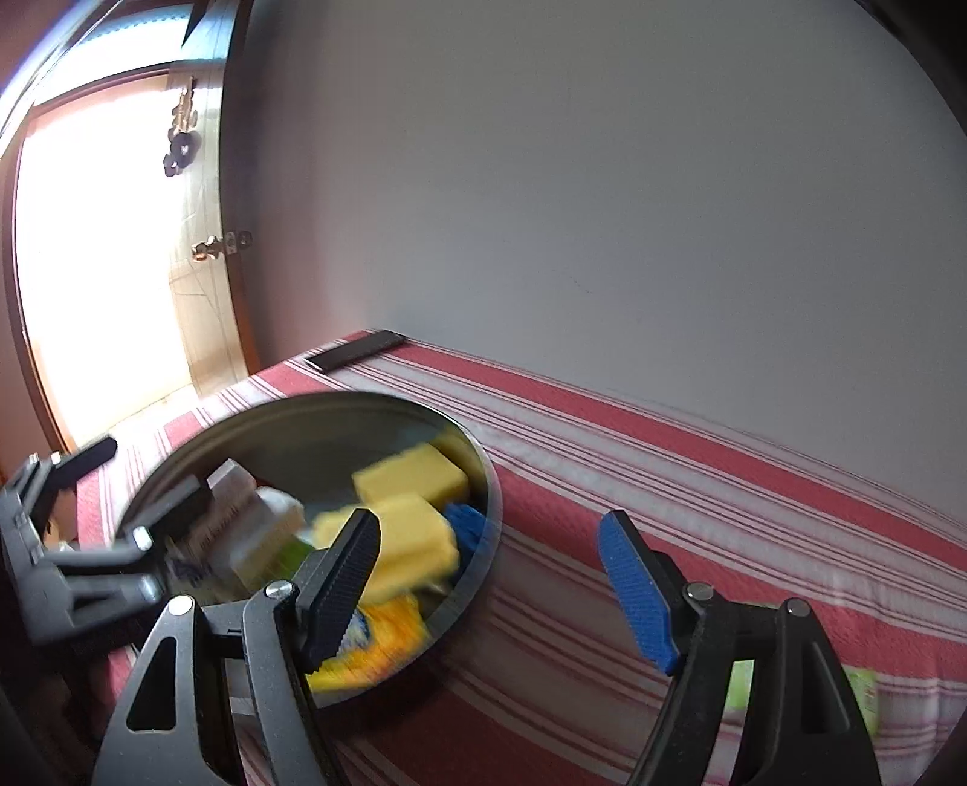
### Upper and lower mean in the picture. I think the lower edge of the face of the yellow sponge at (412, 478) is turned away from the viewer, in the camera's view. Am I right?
no

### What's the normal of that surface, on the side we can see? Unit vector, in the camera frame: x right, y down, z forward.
(-0.01, -0.88, -0.47)

